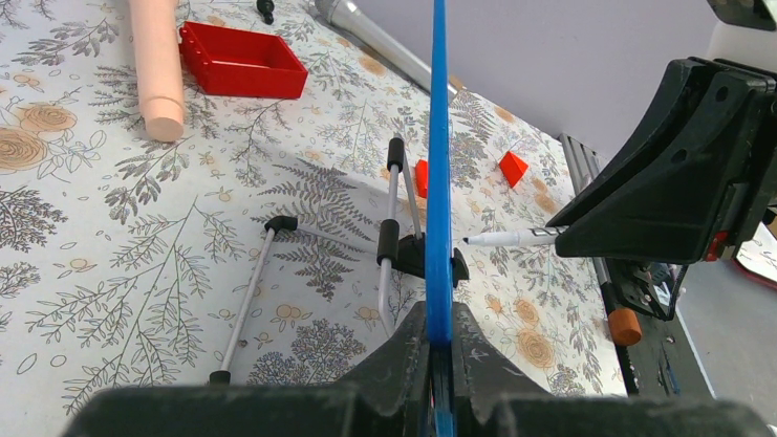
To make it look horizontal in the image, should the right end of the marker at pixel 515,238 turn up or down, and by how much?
Turn it down by 4 deg.

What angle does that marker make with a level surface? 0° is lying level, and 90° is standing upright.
26 deg.

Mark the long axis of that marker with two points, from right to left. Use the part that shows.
568,234 and 464,241

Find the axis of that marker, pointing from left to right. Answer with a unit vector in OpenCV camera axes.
[1.00, -0.06, 0.00]

